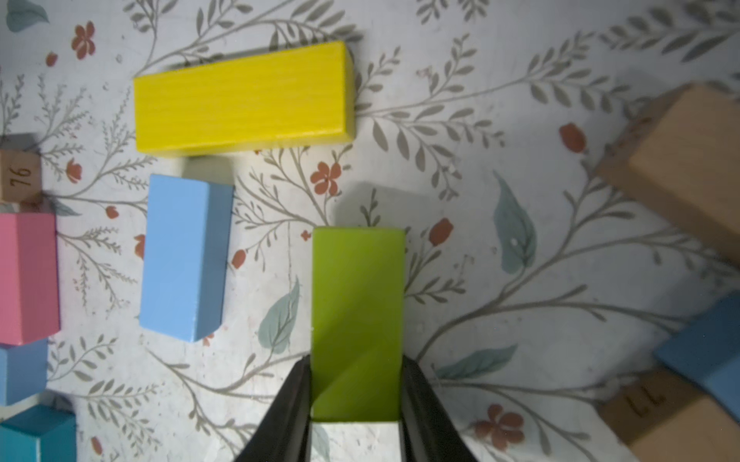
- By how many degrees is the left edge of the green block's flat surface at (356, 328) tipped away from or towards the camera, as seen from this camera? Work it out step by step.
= Normal (right, down, forward): [-0.02, 0.02, -1.00]
Result: 4° away
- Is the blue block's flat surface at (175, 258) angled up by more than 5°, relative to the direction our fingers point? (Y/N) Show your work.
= Normal (right, down, forward): [-0.18, 0.05, -0.98]
Fingers: [-0.03, -0.46, 0.89]
Result: Y
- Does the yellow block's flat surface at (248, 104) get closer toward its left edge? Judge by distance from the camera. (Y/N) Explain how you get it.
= Normal (right, down, forward): [-0.19, 0.06, -0.98]
Result: N
